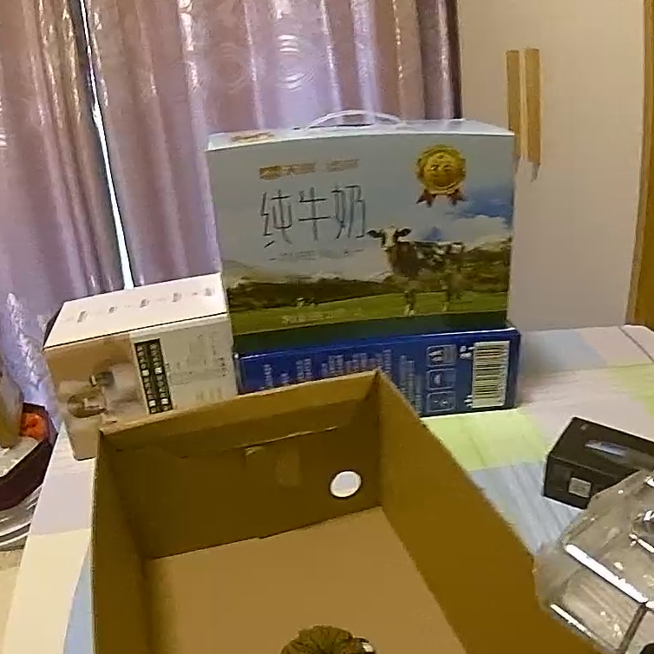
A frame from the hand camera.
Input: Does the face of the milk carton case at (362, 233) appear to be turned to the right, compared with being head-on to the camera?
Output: yes
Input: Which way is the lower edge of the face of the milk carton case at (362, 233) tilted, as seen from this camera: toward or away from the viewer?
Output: away
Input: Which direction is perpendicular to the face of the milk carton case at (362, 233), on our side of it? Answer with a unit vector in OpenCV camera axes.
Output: [0.13, 0.37, -0.92]
